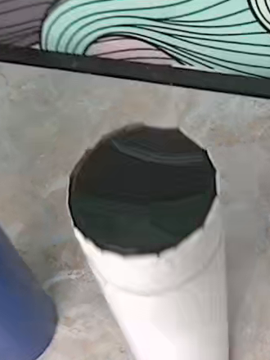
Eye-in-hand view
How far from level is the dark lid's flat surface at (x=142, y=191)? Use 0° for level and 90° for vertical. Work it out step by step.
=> Normal (right, down, forward): x=-0.13, y=-0.49, z=-0.86
Up: x=-0.12, y=-0.55, z=-0.83
Result: 4 degrees
